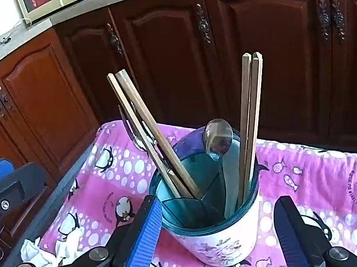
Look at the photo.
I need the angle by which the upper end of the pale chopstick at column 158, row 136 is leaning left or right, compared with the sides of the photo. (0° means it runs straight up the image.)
32° left.
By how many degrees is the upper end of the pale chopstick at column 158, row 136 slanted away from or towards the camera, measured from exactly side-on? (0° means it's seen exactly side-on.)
19° towards.
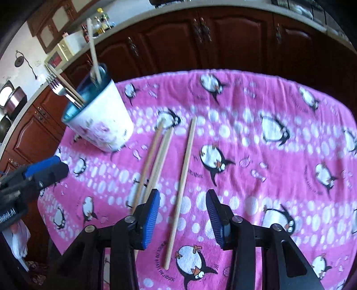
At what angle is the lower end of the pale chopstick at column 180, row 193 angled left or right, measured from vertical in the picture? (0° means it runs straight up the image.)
11° left.
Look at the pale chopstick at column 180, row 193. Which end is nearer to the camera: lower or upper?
Lower.
